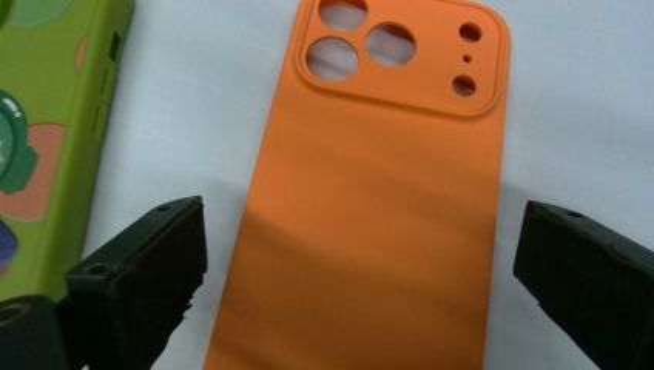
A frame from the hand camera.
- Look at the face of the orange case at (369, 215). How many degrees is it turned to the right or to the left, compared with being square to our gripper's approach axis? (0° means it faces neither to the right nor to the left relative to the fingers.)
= 0 degrees
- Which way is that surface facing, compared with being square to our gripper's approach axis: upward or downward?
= up
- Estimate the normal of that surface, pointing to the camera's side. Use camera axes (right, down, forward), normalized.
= (0.01, -0.15, -0.99)
